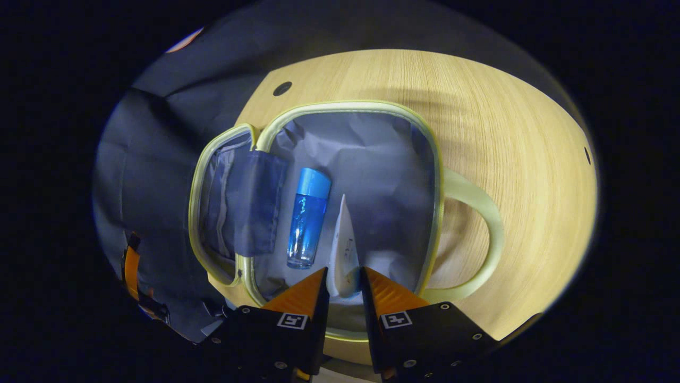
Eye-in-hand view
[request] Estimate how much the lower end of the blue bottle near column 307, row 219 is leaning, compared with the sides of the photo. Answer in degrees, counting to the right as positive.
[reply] -12
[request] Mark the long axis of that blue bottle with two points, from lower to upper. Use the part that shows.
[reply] column 298, row 268 and column 318, row 169
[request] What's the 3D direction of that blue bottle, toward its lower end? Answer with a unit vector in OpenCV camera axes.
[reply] [-0.20, 0.98, 0.01]
